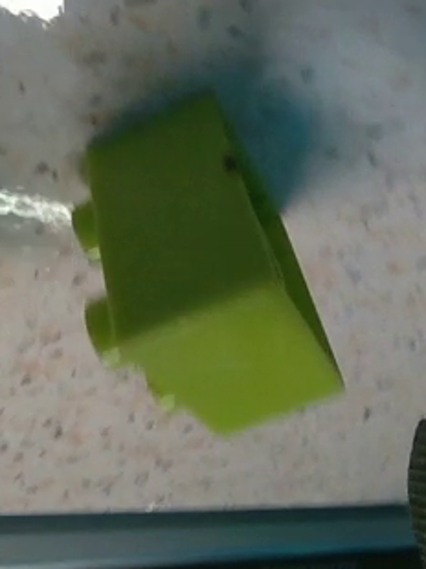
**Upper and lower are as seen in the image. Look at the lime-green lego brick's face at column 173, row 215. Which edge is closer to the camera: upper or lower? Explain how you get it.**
Normal (right, down, forward): x=-0.31, y=-0.47, z=-0.83
Result: the lower edge

